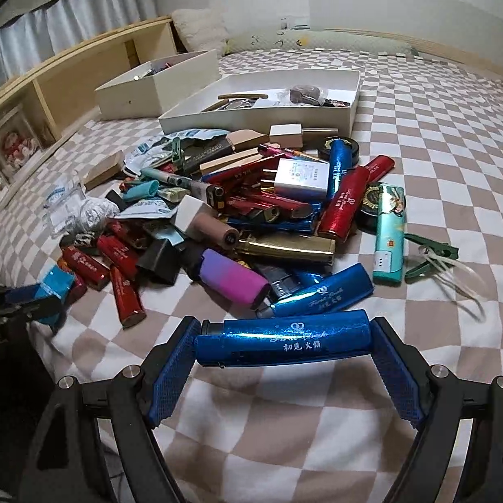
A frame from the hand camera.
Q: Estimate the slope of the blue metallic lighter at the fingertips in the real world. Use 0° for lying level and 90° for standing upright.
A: 7°
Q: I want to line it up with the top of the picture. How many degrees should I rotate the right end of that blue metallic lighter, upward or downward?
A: turn it 5° down
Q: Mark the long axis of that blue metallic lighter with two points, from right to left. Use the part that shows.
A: x=370, y=331 and x=195, y=345
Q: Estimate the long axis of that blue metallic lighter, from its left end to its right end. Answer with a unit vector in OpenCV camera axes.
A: [1.00, -0.06, -0.05]
